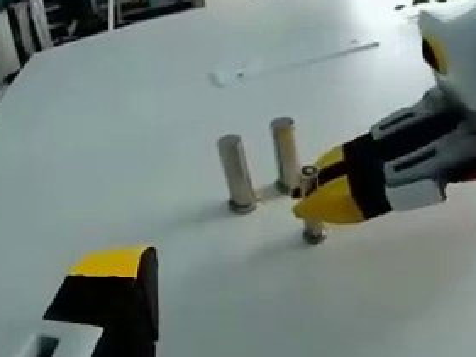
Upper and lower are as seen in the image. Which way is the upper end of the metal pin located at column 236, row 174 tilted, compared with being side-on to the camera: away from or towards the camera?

towards the camera

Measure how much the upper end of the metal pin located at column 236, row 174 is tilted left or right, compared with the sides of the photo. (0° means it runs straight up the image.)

left by 14°

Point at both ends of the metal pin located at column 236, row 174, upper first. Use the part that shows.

column 227, row 135 and column 246, row 212

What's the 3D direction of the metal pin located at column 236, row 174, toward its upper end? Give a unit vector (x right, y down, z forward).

(-0.19, -0.78, -0.59)

